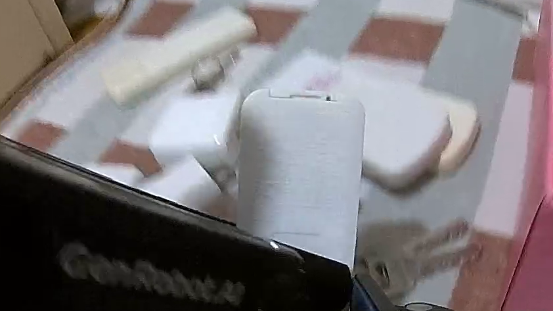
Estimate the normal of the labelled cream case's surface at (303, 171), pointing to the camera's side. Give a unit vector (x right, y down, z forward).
(-0.06, -0.03, -1.00)
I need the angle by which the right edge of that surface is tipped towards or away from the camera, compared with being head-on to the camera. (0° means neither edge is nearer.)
0 degrees.
